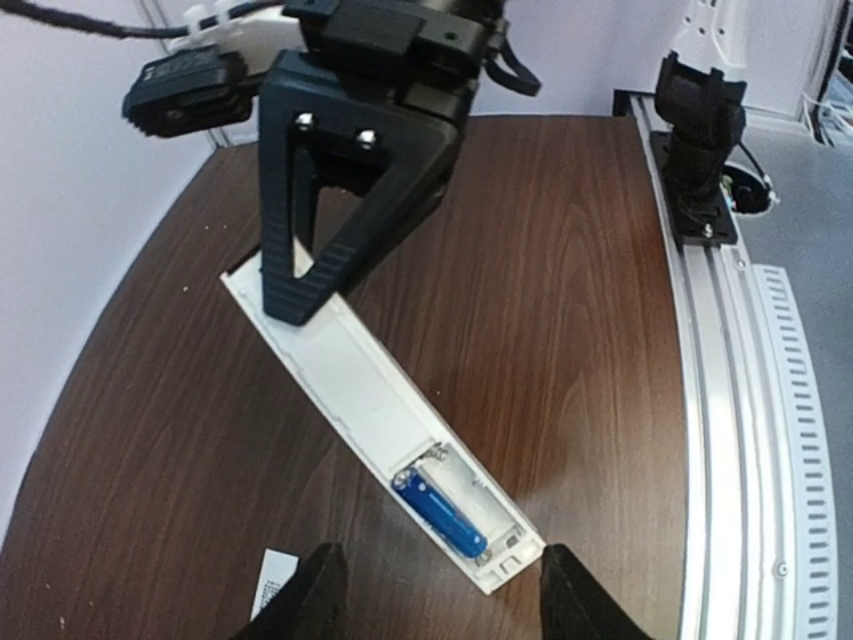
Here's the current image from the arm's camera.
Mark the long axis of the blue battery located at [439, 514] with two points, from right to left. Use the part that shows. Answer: [481, 554] and [399, 472]
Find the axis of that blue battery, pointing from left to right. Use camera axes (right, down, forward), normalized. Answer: [0.67, 0.74, -0.01]
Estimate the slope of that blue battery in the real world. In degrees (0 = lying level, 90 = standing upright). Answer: 34°.
